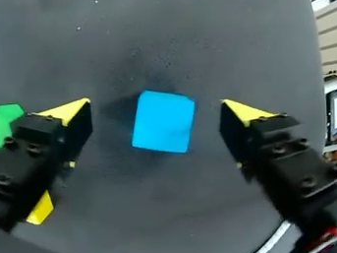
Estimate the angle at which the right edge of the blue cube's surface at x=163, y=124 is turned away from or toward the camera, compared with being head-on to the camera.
3° away from the camera
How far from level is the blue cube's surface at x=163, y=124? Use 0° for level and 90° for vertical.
3°
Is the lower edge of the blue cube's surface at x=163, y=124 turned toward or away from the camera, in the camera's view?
Away from the camera
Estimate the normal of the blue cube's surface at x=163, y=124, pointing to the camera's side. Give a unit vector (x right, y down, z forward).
x=0.07, y=0.29, z=-0.96
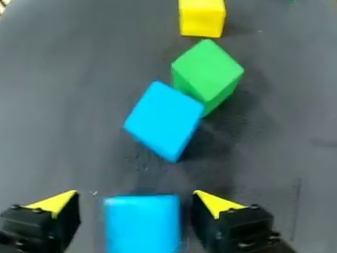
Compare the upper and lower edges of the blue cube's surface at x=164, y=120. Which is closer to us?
The lower edge
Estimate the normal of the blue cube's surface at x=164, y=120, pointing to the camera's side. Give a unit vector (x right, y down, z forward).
x=-0.04, y=-0.27, z=-0.96
